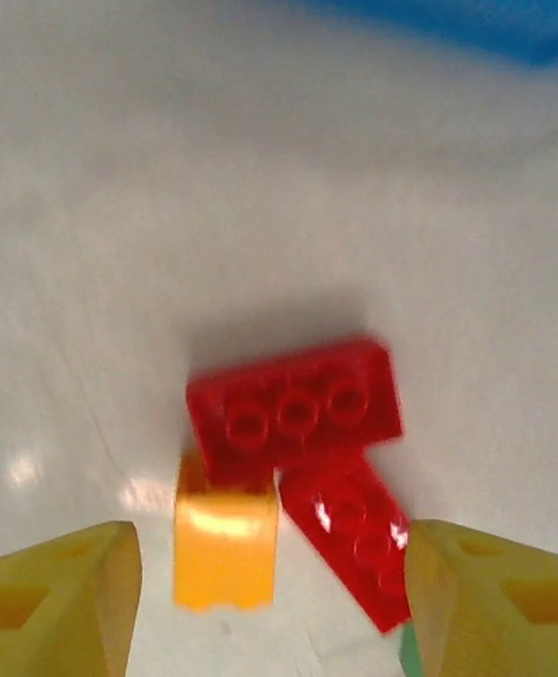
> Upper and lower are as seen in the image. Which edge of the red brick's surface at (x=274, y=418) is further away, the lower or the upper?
lower
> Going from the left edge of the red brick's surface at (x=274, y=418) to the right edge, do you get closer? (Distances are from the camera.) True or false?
false
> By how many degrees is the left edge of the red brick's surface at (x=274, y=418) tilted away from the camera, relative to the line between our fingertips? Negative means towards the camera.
-7
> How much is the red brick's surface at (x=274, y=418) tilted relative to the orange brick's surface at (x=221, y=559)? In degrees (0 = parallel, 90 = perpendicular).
6 deg
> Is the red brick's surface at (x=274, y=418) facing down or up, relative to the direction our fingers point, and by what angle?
16 deg up
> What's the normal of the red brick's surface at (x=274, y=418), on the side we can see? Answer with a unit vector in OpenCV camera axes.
(0.15, 0.17, -0.98)
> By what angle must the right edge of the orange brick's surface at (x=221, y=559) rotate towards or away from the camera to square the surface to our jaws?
turn it 4 deg towards the camera
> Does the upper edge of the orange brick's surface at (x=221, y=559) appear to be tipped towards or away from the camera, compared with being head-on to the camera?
towards
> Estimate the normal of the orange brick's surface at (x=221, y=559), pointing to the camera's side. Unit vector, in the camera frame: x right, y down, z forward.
(0.10, 0.25, -0.96)
